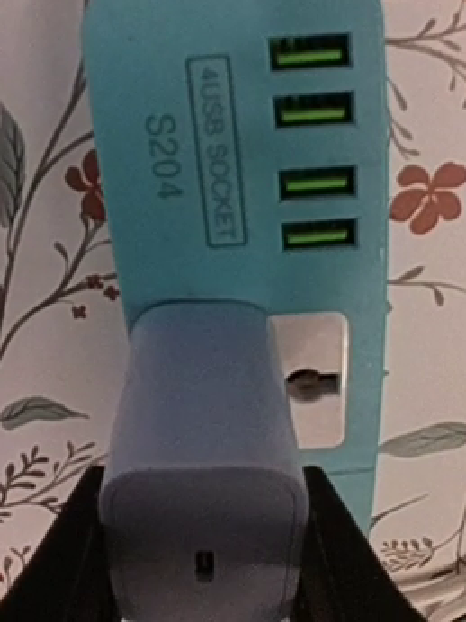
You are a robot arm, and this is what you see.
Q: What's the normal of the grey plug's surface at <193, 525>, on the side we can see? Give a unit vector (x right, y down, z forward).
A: x=0.01, y=0.44, z=-0.90
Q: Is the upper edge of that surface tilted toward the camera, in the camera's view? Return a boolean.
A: true
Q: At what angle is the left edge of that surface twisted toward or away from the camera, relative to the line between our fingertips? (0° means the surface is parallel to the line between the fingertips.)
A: 2 degrees away from the camera
